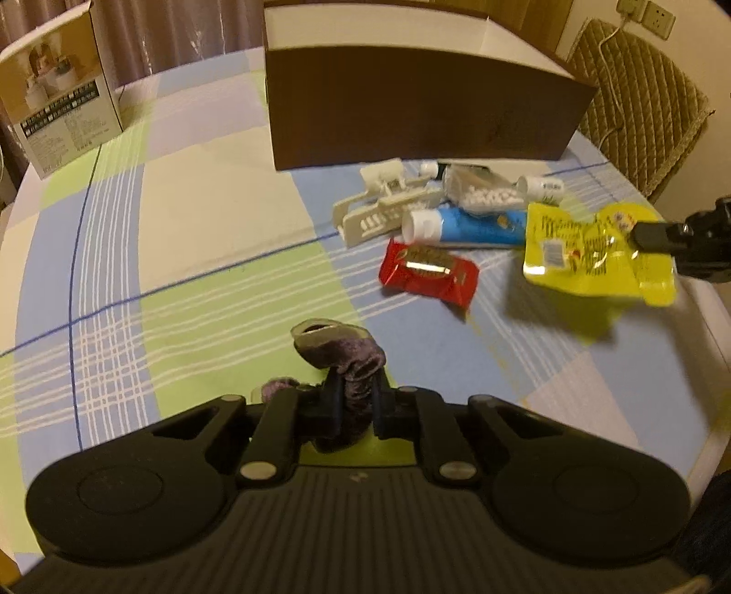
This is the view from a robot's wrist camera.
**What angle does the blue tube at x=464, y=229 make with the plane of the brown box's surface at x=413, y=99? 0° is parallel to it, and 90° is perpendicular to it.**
5 deg

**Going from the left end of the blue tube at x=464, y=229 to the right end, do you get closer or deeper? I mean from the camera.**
Deeper

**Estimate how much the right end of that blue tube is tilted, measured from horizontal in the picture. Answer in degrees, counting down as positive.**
4

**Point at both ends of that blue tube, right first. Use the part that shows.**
x=526, y=234 and x=402, y=226

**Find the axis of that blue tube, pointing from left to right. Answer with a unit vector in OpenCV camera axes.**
(0.96, -0.03, 0.28)

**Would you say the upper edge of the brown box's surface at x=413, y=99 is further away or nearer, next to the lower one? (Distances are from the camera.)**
Nearer

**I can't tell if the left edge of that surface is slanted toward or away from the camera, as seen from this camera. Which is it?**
Toward

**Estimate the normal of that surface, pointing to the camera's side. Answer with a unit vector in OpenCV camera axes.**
(0.25, 0.85, -0.45)

